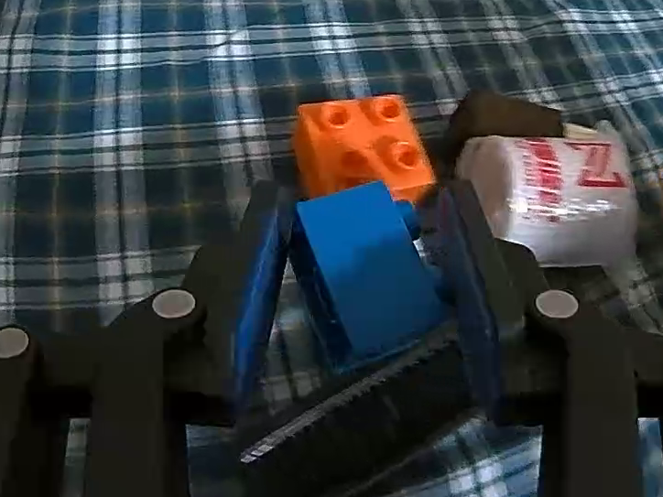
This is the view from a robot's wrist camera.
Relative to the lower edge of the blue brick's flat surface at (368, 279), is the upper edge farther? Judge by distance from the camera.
yes
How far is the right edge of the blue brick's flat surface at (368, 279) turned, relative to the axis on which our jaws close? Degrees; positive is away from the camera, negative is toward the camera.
2
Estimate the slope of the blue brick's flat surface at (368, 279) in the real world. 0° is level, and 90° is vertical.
12 degrees
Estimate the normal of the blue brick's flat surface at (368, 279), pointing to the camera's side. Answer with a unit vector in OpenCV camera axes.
(0.00, -0.30, -0.96)
